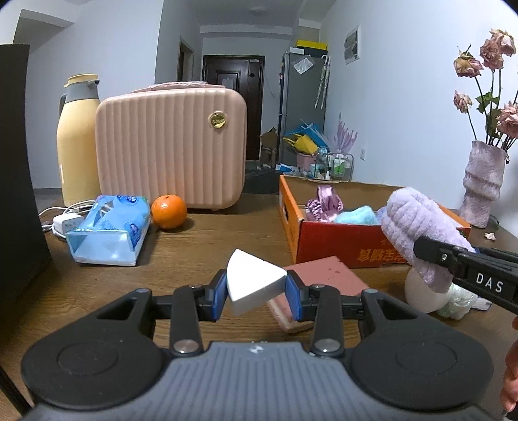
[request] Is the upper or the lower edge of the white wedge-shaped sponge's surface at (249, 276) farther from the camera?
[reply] Upper
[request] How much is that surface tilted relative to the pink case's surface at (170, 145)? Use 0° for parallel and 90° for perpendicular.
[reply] 86 degrees
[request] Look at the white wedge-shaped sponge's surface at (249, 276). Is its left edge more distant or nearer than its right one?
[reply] More distant
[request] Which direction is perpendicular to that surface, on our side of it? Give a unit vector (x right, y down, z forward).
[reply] [-0.10, -0.89, -0.45]
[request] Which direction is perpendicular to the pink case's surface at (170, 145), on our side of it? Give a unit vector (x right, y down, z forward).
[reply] [0.06, 0.38, -0.92]
